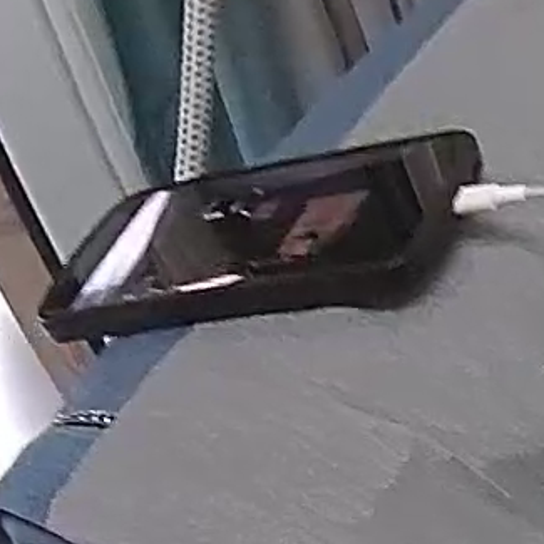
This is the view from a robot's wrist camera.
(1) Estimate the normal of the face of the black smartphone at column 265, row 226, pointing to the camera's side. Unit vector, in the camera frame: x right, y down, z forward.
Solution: [-0.41, -0.78, -0.48]
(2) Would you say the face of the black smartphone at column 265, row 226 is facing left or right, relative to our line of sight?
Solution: Left
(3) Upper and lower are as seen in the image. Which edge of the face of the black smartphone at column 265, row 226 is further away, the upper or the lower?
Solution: Upper
